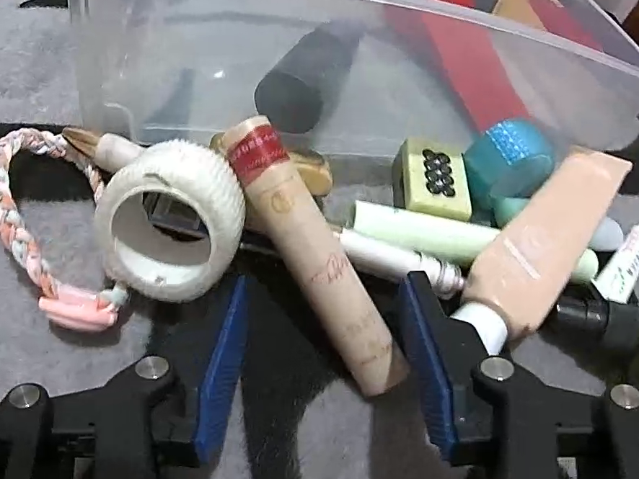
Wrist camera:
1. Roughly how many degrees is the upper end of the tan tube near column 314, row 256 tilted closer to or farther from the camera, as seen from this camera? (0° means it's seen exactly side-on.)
0 degrees
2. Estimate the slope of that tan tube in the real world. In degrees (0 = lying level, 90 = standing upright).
18 degrees
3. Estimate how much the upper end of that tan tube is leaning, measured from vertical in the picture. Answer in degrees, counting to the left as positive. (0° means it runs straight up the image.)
30
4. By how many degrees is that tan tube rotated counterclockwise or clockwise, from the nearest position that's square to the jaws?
33 degrees counterclockwise
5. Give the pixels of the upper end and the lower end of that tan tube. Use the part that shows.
column 240, row 123 and column 392, row 387
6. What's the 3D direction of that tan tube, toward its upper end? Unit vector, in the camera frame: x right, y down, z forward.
x=-0.50, y=-0.87, z=0.02
